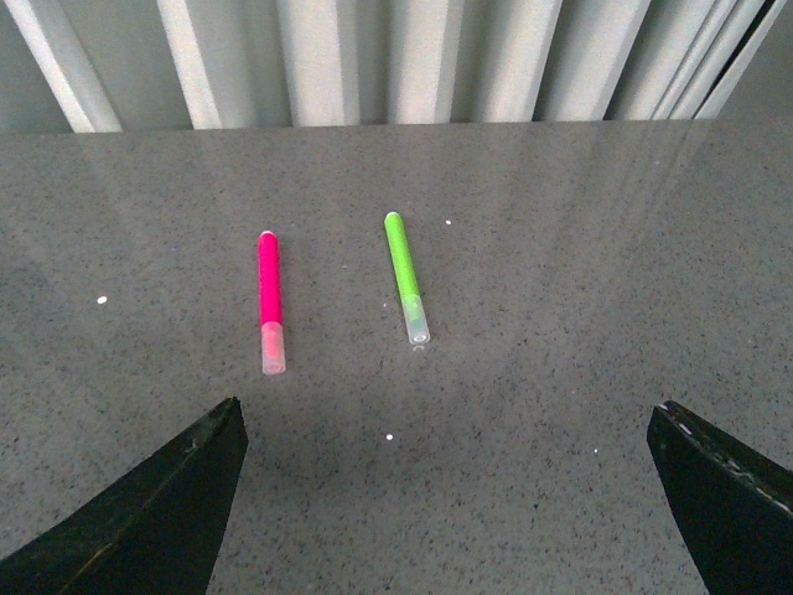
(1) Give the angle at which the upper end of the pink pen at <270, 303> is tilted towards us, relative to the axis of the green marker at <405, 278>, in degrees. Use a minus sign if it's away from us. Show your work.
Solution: Ends: upper <267, 231>; lower <274, 374>
Axis, lower to upper (right, down, forward): x=-0.19, y=-0.76, z=0.62
Other ends: upper <390, 212>; lower <420, 344>
Other axis, lower to upper: x=-0.16, y=-0.76, z=0.63
Result: 0
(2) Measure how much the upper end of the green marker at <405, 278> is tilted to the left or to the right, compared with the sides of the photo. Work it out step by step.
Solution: Ends: upper <390, 212>; lower <420, 344>
Result: 13 degrees left
